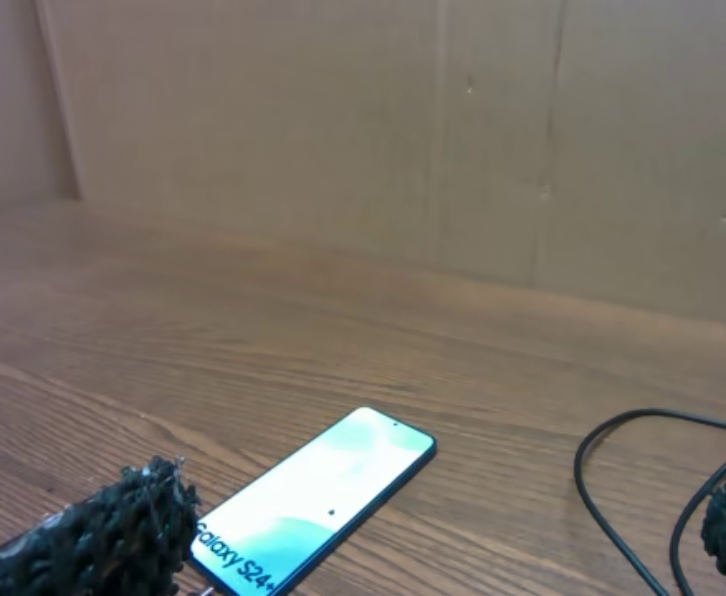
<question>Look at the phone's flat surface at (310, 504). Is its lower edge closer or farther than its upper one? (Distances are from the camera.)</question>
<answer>closer</answer>
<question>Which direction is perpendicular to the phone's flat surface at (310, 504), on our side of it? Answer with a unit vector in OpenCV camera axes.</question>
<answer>(-0.05, -0.91, -0.42)</answer>
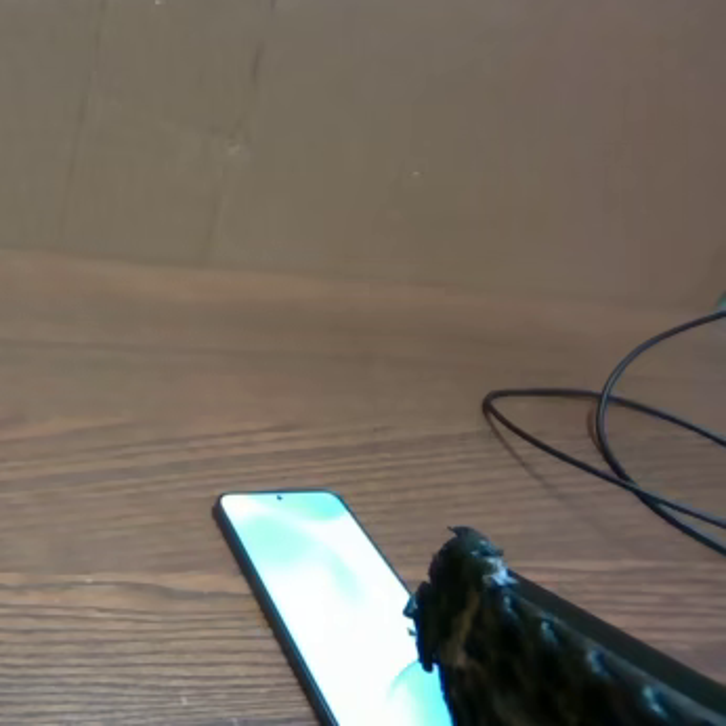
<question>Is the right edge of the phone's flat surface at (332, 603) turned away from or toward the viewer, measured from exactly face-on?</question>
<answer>away</answer>
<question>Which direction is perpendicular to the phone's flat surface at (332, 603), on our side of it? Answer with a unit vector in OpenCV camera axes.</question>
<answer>(0.33, -0.83, -0.44)</answer>
